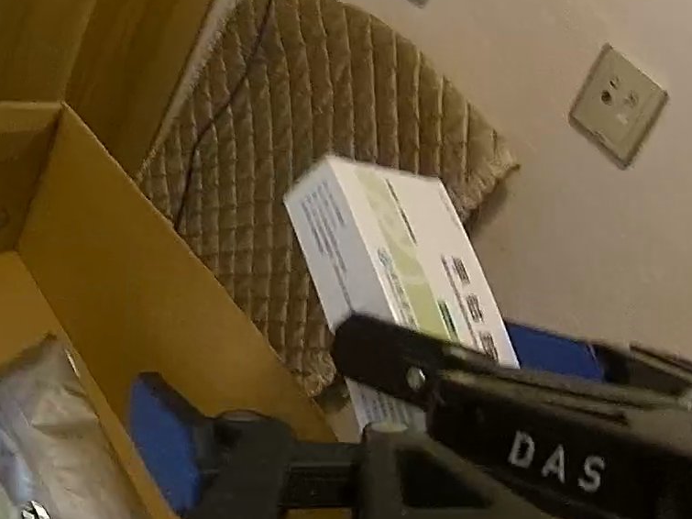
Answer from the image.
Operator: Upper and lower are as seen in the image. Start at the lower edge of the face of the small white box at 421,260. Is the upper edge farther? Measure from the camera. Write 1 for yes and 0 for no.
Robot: 1
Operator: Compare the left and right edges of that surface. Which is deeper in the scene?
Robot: The right edge.
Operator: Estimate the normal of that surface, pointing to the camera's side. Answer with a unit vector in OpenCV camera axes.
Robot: [0.68, -0.49, -0.55]
